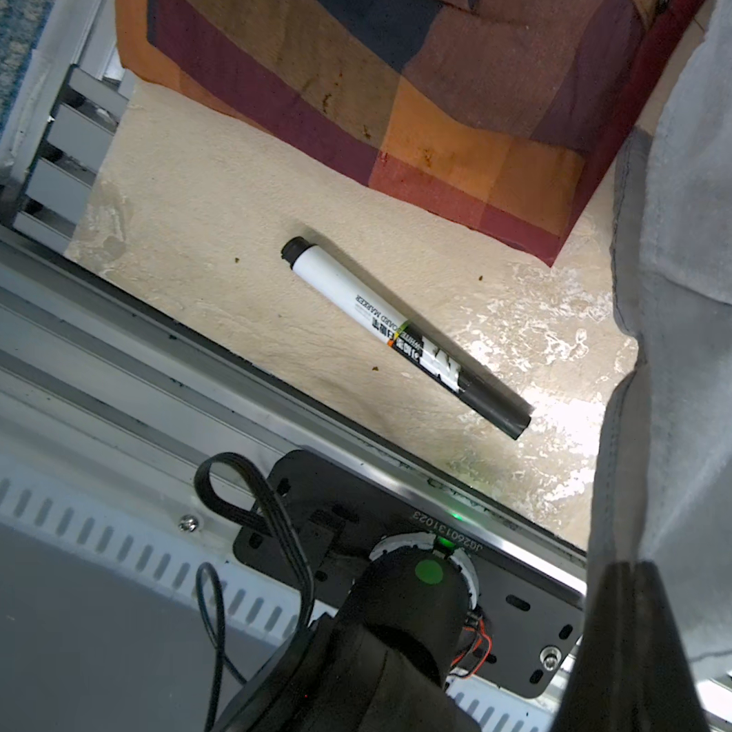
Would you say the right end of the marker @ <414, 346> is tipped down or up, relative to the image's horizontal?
Down
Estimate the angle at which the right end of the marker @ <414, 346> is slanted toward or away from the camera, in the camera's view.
Toward by 6°
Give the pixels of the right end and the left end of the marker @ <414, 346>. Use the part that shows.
<522, 432> and <286, 243>
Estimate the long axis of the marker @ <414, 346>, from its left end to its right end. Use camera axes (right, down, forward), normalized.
(0.76, 0.64, -0.14)
